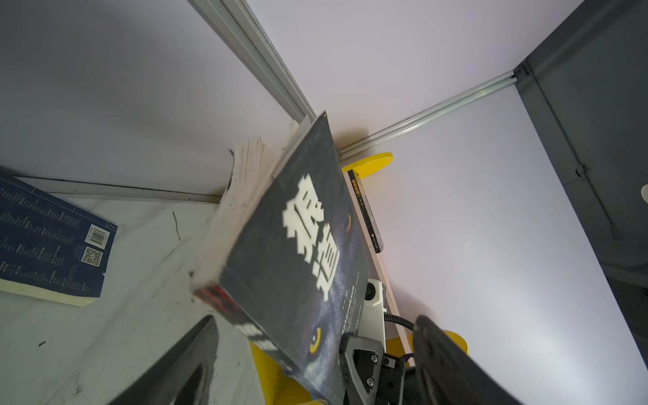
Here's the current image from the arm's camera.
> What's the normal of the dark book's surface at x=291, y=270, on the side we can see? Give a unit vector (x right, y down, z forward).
[0.92, -0.03, -0.39]
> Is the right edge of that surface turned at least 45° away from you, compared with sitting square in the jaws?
yep
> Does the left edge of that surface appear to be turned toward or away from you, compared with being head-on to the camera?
toward
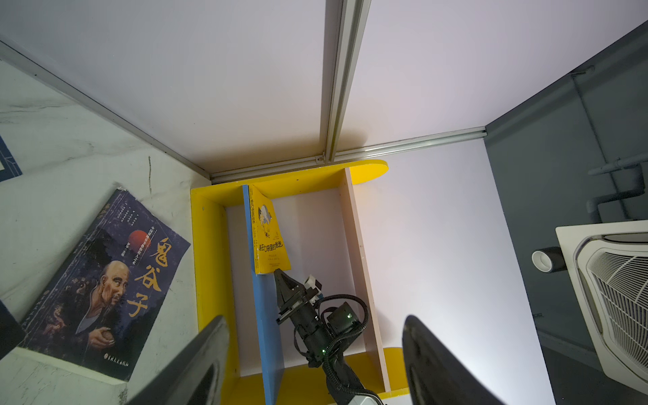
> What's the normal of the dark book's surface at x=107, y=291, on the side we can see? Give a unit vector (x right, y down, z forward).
[0.98, -0.21, 0.02]
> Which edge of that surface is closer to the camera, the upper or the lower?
lower
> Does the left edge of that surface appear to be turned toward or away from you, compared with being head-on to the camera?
toward
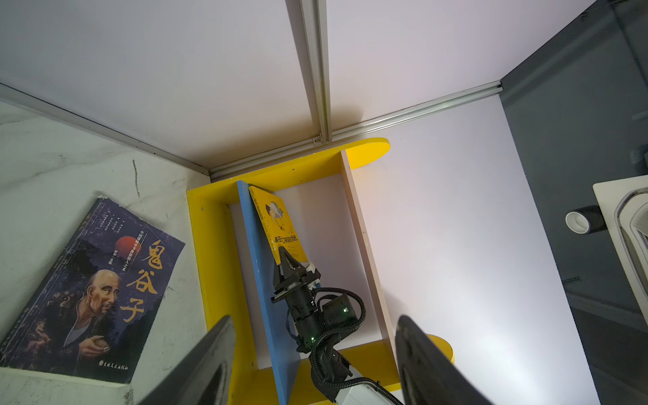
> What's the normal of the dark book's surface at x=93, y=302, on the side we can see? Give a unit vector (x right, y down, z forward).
[0.95, -0.29, -0.09]
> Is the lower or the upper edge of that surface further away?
upper
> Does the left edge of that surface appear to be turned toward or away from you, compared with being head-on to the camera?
toward
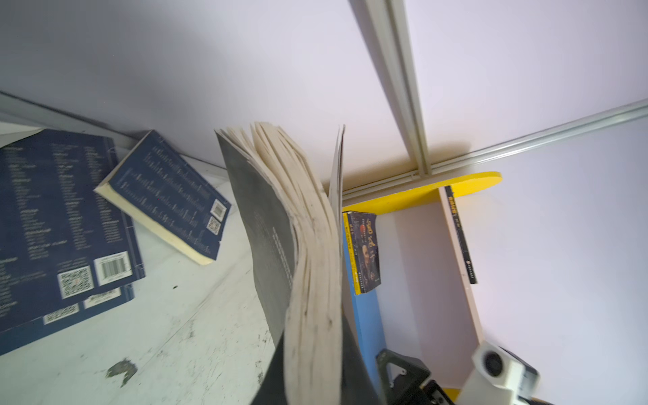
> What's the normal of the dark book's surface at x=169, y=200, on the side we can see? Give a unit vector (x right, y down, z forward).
[0.91, -0.33, -0.24]
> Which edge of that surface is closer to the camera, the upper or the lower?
lower
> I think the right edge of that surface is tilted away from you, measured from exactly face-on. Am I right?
yep
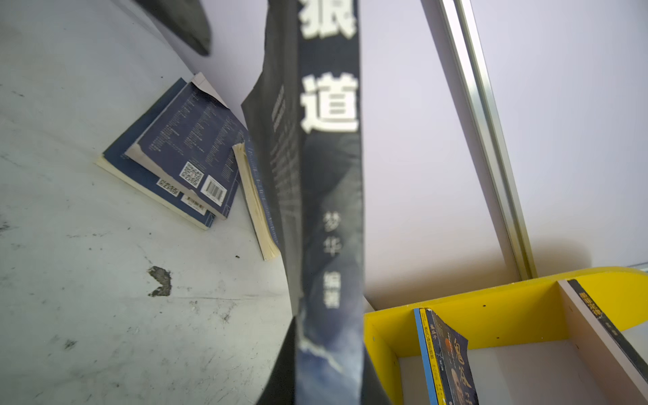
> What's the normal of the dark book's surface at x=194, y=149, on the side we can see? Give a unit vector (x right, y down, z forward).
[0.87, -0.32, -0.37]
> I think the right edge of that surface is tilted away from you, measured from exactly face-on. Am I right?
yep
